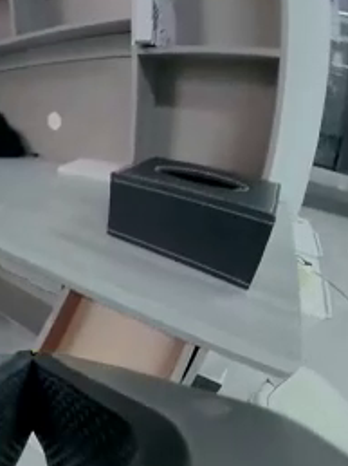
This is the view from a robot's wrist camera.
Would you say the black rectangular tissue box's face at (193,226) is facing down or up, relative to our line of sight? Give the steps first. Normal (right, down, forward): x=-0.39, y=0.39, z=-0.84
Result: down
